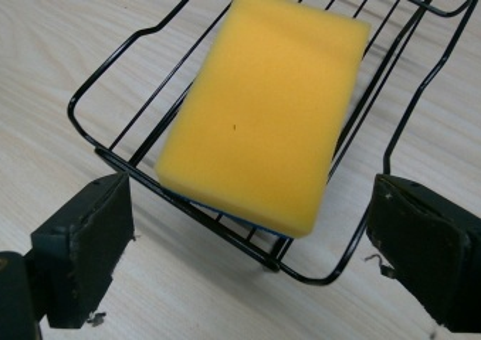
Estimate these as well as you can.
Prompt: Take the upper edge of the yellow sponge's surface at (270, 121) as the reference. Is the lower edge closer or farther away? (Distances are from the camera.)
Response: Closer.

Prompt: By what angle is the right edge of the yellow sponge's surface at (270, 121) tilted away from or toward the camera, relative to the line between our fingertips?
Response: Toward by 1°.

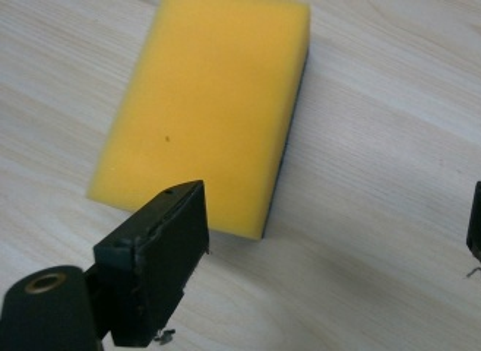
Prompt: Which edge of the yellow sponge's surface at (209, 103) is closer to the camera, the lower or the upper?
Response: Lower.

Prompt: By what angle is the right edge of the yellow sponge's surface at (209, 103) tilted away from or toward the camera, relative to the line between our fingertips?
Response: Away by 3°.

